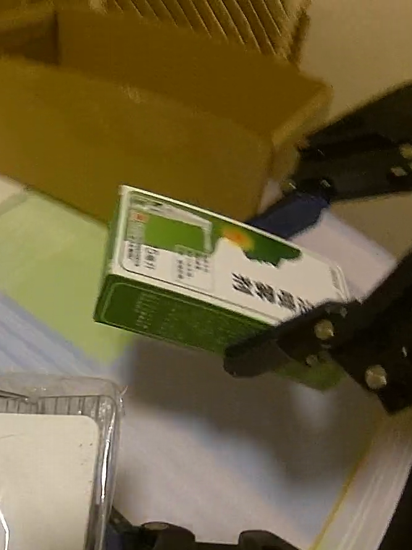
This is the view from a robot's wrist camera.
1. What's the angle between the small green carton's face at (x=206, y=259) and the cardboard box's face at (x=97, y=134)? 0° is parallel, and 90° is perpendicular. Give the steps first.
Normal (right, down, forward): [0.38, -0.59, -0.72]
Other normal: [-0.44, 0.56, -0.70]
Result: 89°
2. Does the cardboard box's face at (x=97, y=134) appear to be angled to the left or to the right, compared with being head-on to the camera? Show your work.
Normal (right, down, forward): [-0.44, 0.56, -0.70]
Result: to the left
